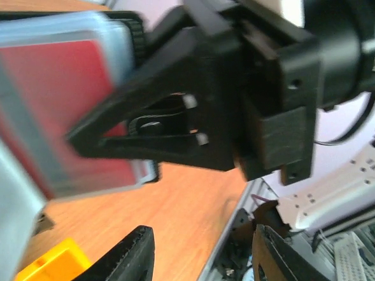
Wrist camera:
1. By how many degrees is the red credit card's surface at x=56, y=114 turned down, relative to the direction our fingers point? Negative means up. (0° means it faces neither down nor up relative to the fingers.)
16
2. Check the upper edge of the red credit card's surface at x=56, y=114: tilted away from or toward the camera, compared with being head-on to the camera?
Toward
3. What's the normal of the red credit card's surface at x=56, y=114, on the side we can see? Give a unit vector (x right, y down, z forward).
[0.18, 0.62, -0.77]
